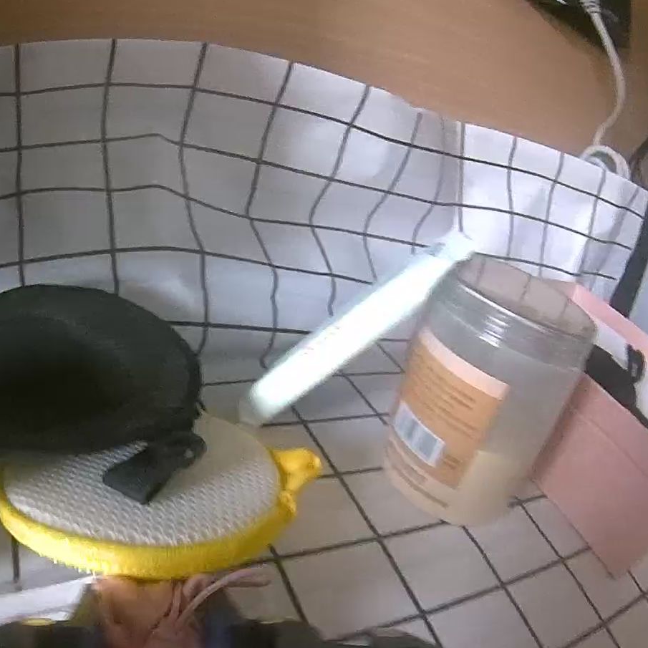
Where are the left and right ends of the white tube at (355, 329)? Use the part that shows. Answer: (239, 420) and (468, 238)
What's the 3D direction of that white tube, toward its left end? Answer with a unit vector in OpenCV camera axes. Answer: (-0.72, 0.60, 0.36)
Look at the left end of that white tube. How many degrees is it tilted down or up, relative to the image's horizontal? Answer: 39 degrees down
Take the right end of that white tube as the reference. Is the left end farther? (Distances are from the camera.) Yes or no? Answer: yes
